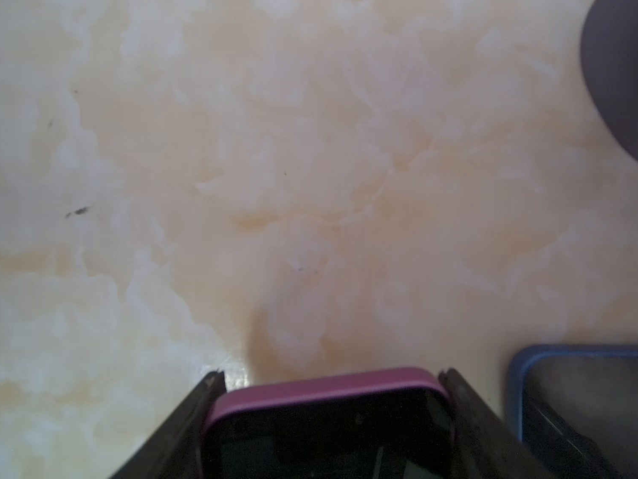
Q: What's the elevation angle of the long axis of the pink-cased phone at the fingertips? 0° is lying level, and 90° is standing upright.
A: 7 degrees
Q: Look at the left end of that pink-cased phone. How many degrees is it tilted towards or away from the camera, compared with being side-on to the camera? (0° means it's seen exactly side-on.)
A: towards by 2 degrees
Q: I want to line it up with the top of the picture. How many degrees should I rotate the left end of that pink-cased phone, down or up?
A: turn it up by 8 degrees
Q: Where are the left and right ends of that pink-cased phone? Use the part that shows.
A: <203, 405> and <442, 372>
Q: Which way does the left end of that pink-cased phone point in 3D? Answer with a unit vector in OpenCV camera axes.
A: x=-1.00, y=0.08, z=-0.05
